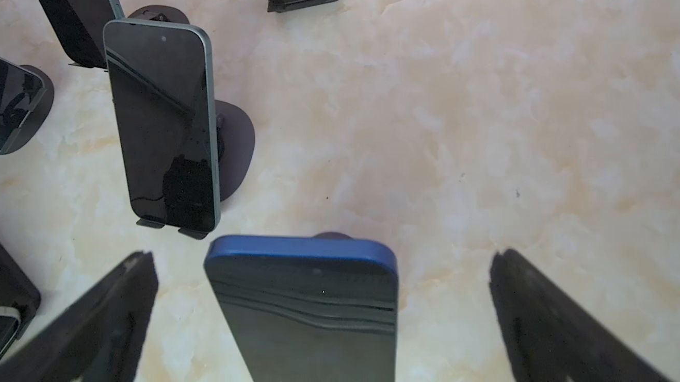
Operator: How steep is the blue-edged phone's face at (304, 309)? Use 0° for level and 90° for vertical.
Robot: 52 deg.
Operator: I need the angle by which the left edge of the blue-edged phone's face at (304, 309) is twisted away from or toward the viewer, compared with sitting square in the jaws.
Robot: 6 deg away.
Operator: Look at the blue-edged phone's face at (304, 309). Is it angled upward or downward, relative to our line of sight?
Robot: Down.
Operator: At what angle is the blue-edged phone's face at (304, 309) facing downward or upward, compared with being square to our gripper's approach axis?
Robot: 4 deg down.
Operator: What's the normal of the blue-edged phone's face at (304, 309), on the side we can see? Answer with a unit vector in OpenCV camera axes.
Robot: (-0.06, 0.75, -0.66)
